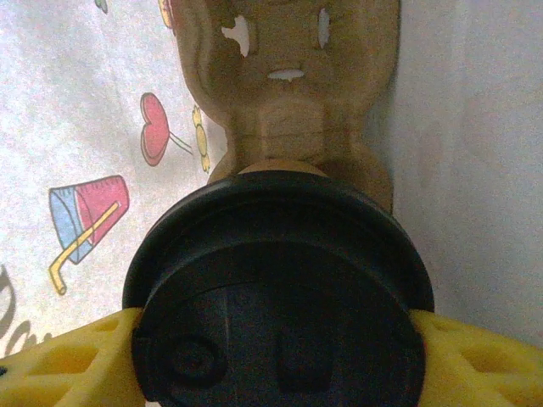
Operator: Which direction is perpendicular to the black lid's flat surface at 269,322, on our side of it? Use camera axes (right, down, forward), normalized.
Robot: [-0.04, 0.31, -0.95]
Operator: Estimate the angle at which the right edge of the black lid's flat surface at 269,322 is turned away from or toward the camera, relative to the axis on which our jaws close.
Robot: 2° toward
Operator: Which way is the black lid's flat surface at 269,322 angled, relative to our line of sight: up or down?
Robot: Down
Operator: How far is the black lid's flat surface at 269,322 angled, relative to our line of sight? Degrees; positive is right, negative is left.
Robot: -4
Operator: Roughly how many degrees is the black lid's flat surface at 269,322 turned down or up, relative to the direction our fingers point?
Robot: 8° up
